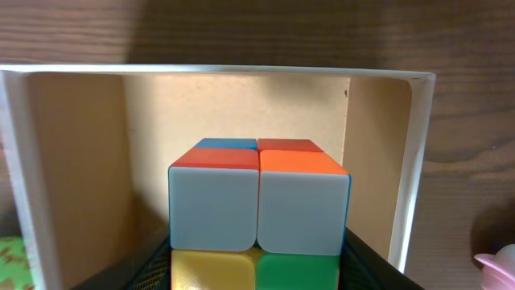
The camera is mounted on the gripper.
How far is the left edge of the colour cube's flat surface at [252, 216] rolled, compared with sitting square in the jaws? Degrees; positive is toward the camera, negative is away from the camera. 0
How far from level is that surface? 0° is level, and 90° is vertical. 3°
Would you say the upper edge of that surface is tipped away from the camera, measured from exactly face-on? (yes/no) No
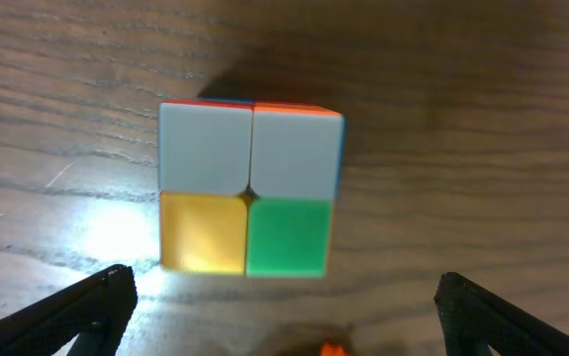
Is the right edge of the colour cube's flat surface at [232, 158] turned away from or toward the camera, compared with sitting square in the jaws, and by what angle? Away from the camera by 4°
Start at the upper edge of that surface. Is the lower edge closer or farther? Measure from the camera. Farther
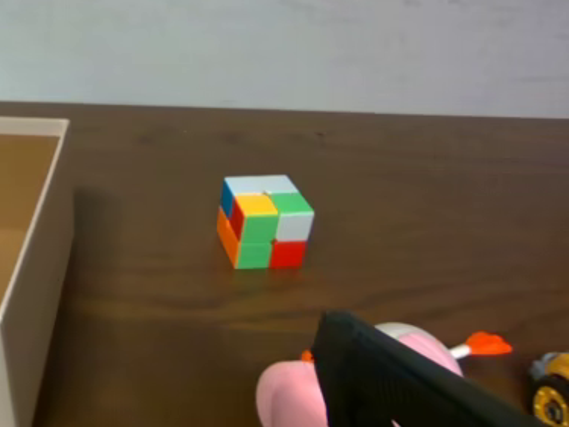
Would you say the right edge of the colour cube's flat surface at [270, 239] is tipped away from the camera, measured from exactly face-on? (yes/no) Yes
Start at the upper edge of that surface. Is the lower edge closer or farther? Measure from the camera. Farther
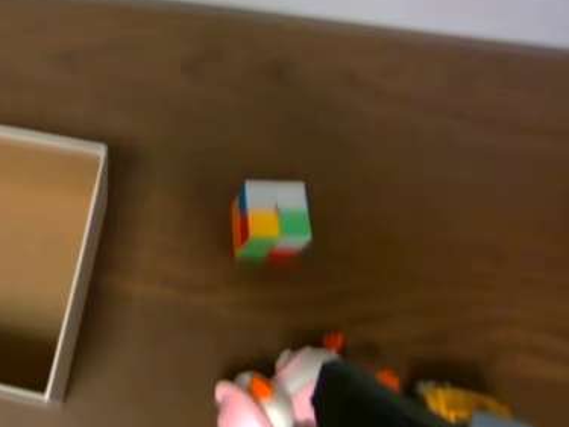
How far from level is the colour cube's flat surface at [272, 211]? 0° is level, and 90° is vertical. 1°
